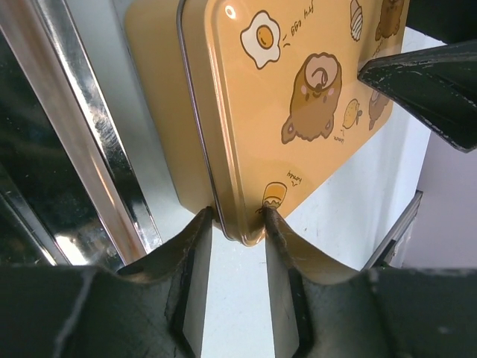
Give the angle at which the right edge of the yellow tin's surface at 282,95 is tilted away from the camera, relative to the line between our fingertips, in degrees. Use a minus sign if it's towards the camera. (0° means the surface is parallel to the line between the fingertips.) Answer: 46
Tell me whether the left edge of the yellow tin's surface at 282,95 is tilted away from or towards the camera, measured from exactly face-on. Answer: towards the camera
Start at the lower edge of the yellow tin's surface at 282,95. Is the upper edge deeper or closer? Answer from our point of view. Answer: closer
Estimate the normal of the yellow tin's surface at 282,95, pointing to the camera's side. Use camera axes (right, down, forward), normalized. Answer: x=0.72, y=0.31, z=-0.63
